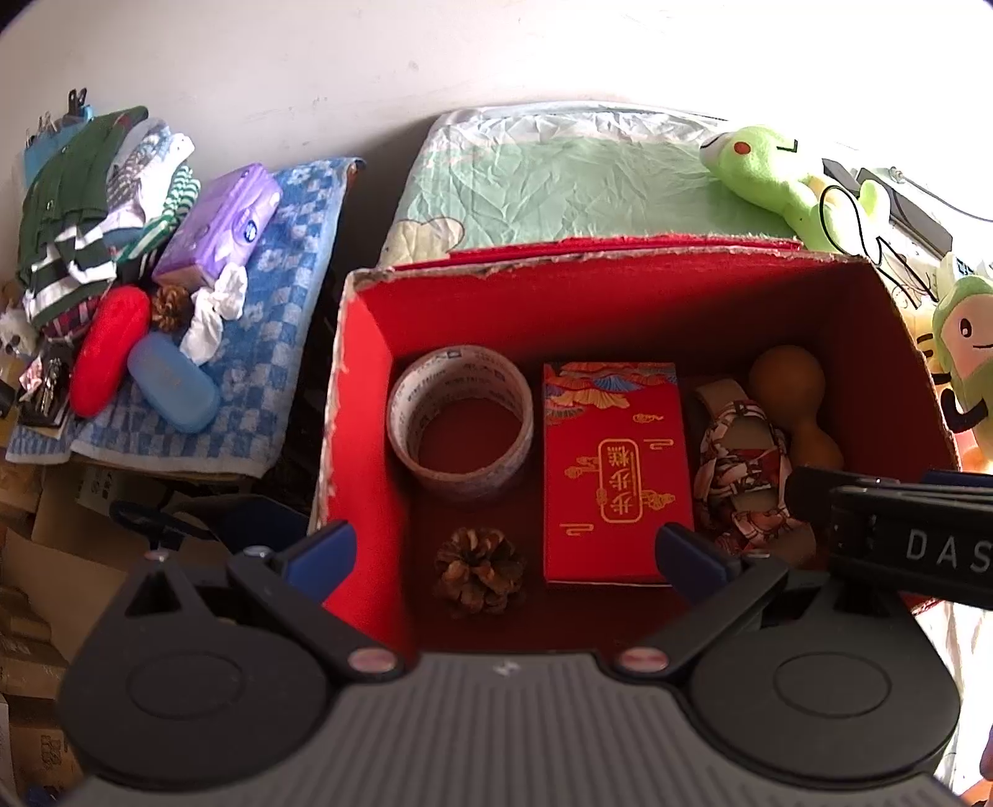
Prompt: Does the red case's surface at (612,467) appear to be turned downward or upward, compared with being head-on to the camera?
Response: upward

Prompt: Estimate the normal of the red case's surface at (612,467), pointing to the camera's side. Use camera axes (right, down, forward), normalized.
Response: [-0.08, -0.46, -0.88]

